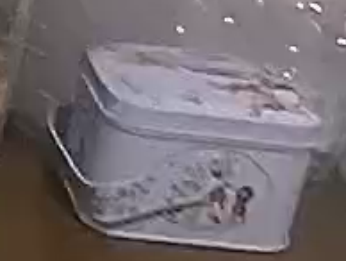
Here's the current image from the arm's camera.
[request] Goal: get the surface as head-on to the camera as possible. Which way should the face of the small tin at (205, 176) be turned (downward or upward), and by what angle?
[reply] Turn it 24° upward
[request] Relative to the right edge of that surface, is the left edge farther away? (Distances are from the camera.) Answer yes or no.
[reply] No
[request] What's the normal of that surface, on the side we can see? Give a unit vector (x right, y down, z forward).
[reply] [0.31, 0.36, -0.88]
